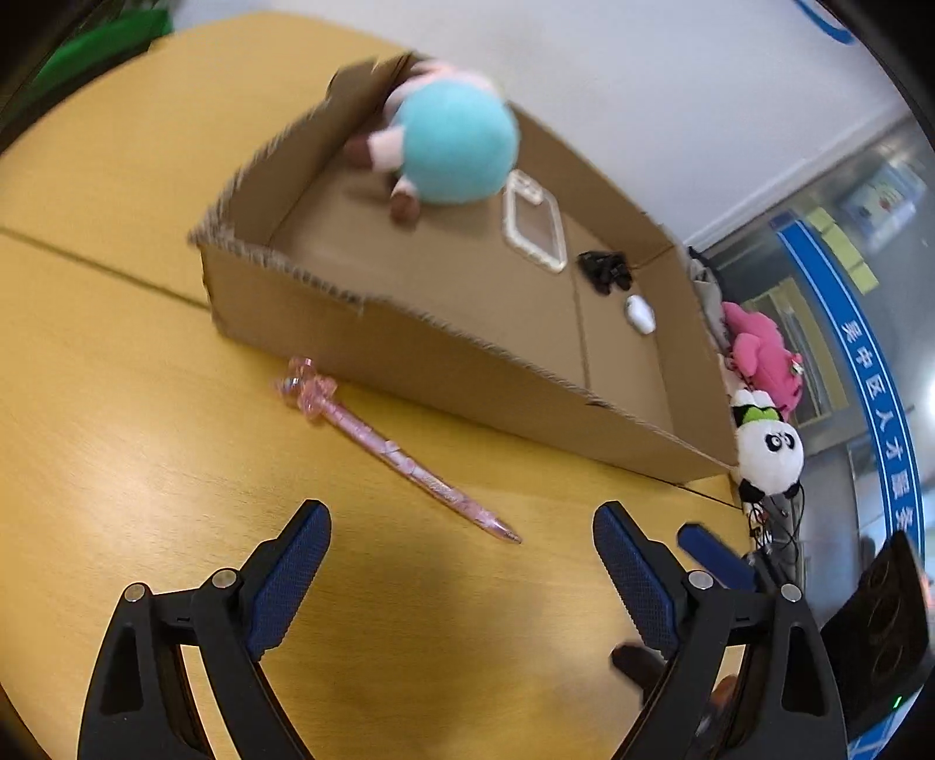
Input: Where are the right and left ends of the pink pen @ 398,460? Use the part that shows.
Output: 521,542 and 282,371
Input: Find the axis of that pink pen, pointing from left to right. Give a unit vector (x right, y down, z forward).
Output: x=0.75, y=0.62, z=0.22
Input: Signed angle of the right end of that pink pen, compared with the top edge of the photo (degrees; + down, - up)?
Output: 35
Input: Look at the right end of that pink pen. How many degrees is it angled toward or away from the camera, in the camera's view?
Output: 14° away
